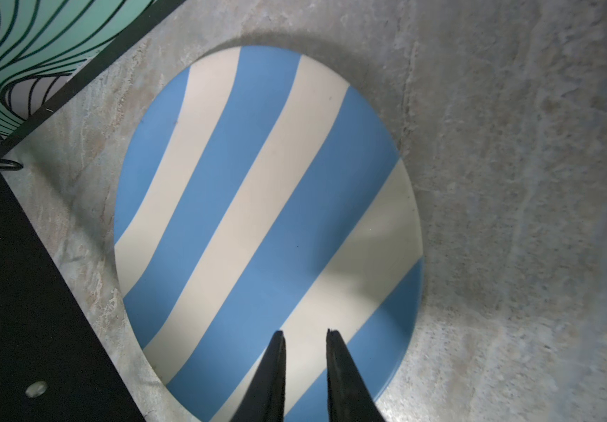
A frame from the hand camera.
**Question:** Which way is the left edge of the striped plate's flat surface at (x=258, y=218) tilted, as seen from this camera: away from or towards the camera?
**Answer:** Away

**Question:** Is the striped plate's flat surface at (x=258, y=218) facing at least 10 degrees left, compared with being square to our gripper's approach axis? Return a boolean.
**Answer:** True

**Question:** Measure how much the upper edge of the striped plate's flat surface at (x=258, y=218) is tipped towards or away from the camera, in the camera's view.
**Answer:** Towards by 6 degrees

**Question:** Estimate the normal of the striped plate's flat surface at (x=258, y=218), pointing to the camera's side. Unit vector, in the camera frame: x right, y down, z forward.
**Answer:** [-0.38, 0.05, -0.92]

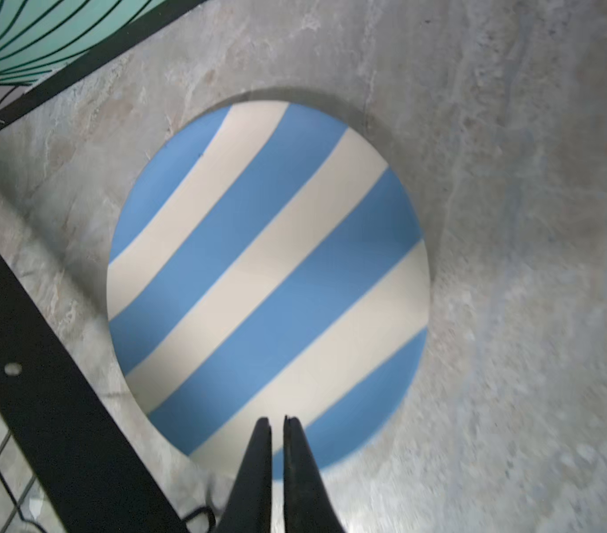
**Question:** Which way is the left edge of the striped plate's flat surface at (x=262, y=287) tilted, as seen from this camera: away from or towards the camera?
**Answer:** Away

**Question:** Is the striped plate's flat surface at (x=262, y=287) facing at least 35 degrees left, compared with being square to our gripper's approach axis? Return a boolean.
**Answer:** False

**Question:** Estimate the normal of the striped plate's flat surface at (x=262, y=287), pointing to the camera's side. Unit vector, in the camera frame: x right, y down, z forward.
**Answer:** [-0.24, -0.05, -0.97]

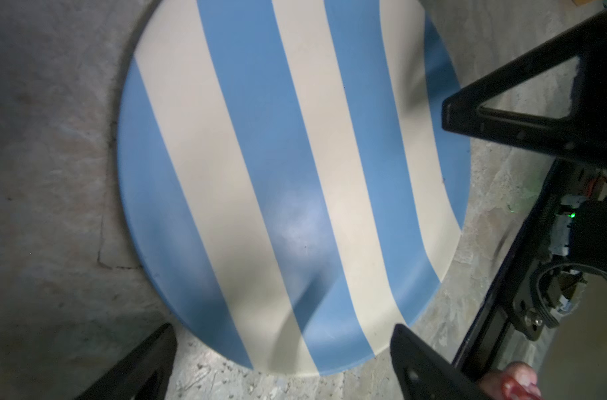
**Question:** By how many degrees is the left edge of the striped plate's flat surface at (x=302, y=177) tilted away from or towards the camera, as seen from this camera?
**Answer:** Towards by 26 degrees

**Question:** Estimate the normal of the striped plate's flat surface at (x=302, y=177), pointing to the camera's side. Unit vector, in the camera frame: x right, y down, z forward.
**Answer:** [0.44, 0.06, -0.90]

